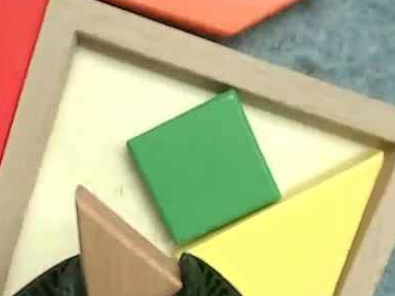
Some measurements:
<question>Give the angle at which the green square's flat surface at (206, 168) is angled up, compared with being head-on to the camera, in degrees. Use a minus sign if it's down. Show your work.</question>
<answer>Normal (right, down, forward): [0.06, 0.05, -1.00]
Result: -6</answer>
